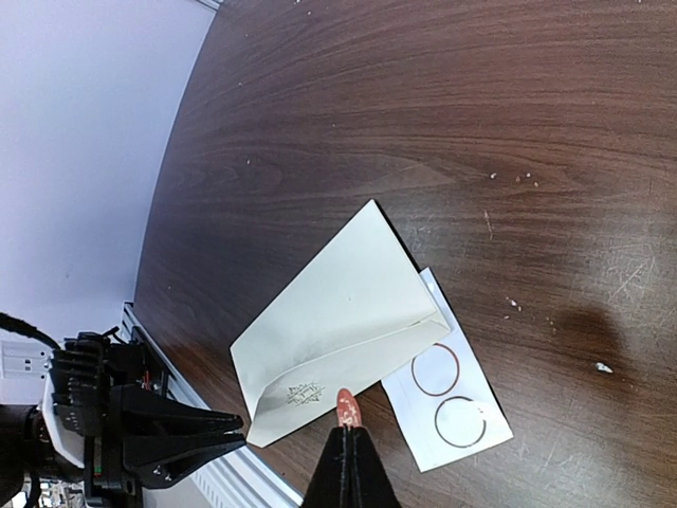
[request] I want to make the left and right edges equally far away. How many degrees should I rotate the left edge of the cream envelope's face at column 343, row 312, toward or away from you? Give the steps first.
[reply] Normal (right, down, forward): x=-0.68, y=-0.15, z=-0.72
Result: Turn it toward me by 42 deg
